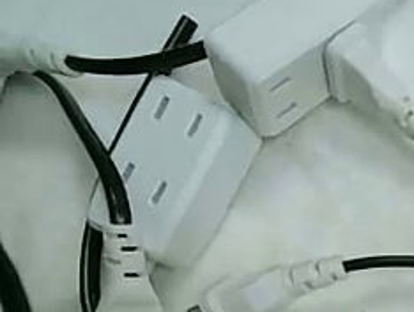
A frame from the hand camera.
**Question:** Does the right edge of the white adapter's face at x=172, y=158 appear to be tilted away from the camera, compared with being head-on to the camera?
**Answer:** No

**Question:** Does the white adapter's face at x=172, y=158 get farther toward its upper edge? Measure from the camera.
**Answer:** Yes

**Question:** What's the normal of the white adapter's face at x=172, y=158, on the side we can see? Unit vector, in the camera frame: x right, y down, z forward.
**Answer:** [-0.52, -0.35, -0.78]

